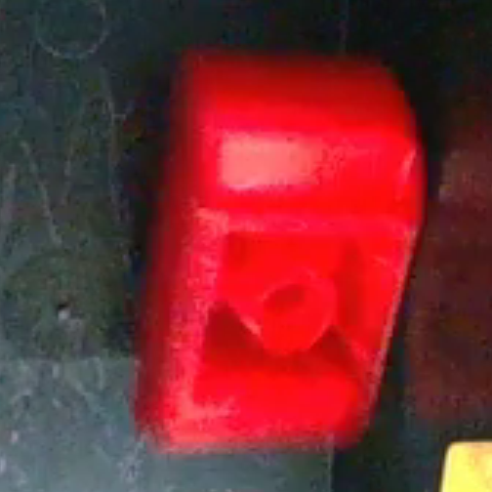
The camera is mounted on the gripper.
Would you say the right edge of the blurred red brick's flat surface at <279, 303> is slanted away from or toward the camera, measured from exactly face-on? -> Away
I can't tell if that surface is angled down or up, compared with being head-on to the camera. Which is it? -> Down
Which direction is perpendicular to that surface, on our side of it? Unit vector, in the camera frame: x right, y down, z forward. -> (0.30, 0.47, -0.83)
